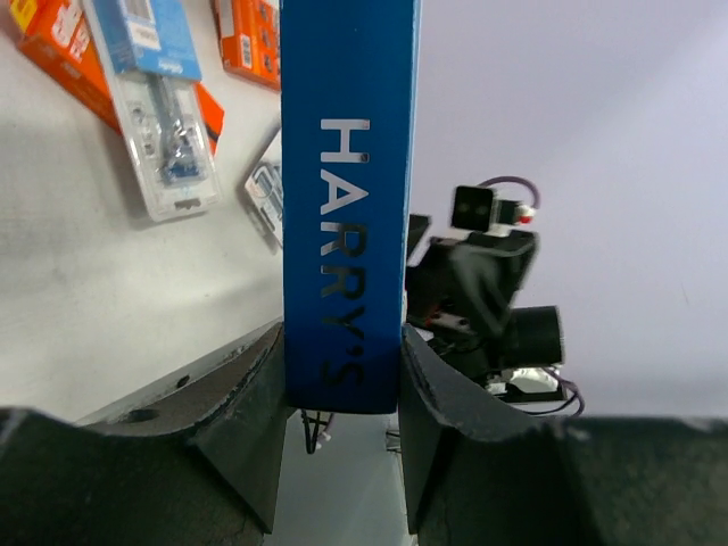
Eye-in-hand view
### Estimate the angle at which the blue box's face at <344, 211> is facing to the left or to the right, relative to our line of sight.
6° left

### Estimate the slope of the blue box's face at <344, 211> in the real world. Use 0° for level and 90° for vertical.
76°

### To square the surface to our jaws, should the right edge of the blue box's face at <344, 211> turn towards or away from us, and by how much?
turn it 3° away from us

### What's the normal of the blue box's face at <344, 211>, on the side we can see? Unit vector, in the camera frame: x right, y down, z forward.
(-0.07, 0.23, -0.97)

